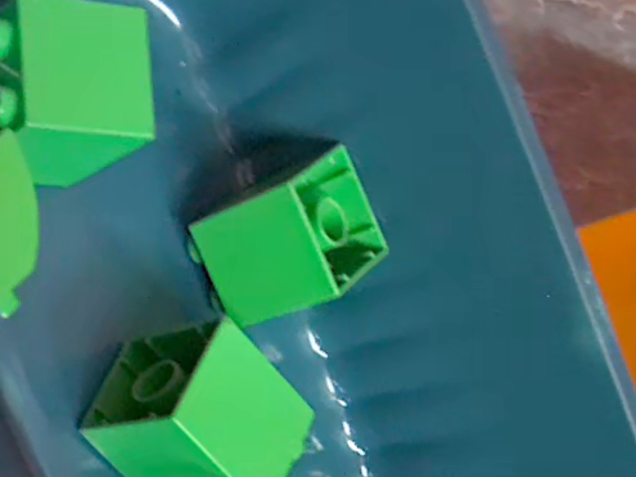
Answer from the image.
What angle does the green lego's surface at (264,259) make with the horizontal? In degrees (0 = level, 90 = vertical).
85°.
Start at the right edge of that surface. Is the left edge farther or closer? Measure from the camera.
Farther.
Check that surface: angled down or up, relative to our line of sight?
Down.
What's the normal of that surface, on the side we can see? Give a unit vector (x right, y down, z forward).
[-0.39, 0.39, -0.84]
